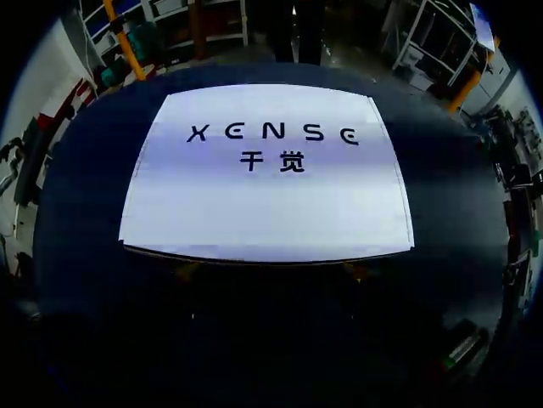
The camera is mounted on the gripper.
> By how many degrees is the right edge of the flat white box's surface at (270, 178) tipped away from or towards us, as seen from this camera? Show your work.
Normal (right, down, forward): [0.00, -0.32, -0.95]
Result: 0 degrees
